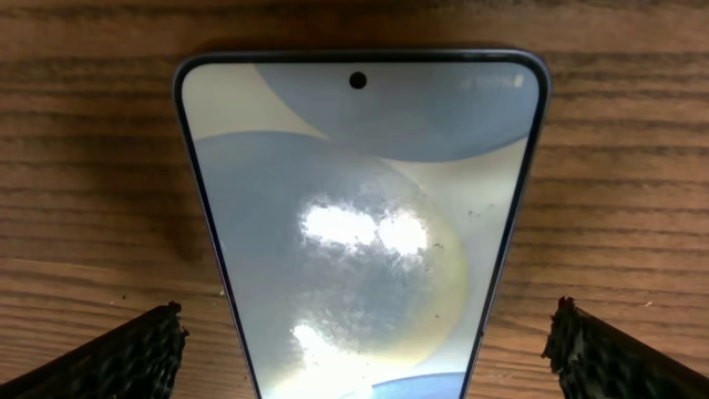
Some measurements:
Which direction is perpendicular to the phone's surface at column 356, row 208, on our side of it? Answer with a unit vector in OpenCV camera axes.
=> (-0.02, 0.53, -0.85)
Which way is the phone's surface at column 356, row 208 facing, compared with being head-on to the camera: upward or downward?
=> Downward.
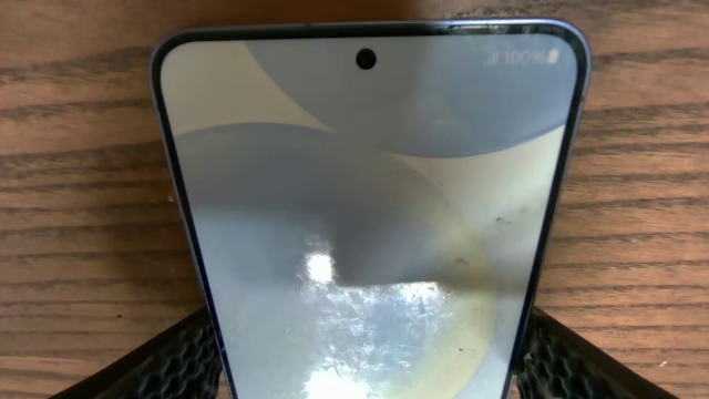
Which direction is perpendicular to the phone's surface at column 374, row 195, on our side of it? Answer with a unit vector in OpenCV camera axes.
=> (-0.03, 0.42, -0.90)
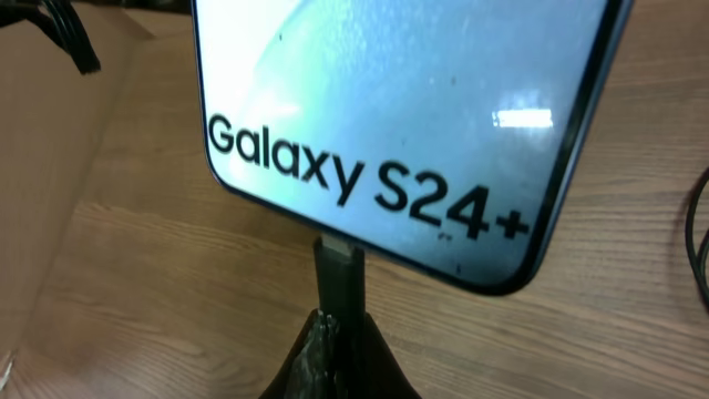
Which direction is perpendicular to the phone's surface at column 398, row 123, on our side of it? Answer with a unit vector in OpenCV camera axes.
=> (-0.49, 0.28, -0.83)
